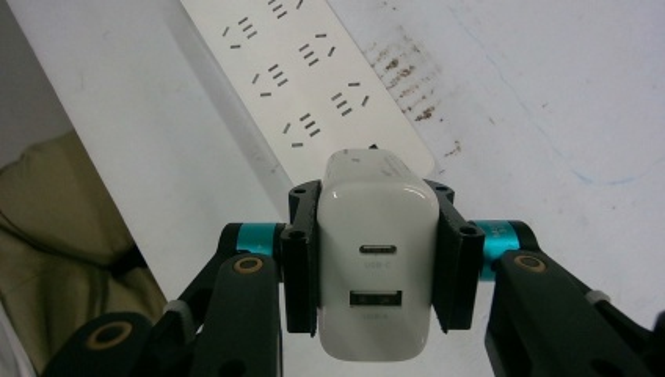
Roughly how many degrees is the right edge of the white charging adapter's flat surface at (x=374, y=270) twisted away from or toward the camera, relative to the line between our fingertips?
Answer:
0°.
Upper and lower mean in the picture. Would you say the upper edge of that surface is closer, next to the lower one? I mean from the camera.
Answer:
Yes.
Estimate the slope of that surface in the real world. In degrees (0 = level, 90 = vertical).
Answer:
20°.
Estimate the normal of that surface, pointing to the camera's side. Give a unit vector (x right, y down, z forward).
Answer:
[0.01, 0.23, -0.97]
